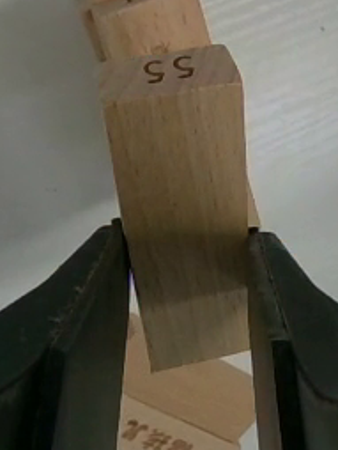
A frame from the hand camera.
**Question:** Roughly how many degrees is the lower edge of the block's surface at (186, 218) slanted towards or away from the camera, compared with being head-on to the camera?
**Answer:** 37 degrees away from the camera

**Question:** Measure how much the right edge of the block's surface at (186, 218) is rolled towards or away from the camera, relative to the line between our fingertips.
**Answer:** 7 degrees away from the camera

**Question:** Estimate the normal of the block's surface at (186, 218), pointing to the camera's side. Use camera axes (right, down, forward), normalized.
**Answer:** x=0.07, y=0.60, z=-0.80

